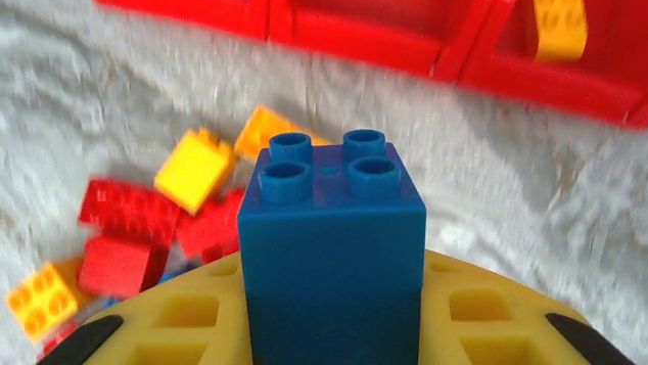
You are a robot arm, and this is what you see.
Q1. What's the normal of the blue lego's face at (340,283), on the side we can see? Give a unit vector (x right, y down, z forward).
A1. [0.02, 0.40, -0.92]

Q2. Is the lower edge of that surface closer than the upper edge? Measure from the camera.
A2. No

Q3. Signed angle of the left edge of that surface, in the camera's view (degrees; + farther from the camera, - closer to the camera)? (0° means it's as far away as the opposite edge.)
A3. -4

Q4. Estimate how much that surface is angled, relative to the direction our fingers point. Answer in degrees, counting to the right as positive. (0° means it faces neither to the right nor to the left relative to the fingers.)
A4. 2

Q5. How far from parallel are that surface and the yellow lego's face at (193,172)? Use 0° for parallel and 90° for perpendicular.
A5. 23°

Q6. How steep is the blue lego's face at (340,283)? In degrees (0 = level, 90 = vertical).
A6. 22°

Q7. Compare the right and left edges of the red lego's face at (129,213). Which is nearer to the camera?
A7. Right

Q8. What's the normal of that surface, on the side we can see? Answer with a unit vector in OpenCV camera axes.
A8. [-0.09, -0.05, -0.99]

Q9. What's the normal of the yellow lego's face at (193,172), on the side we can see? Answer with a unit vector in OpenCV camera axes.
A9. [-0.03, 0.01, -1.00]

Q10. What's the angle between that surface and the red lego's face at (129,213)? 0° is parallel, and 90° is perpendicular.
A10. 5°

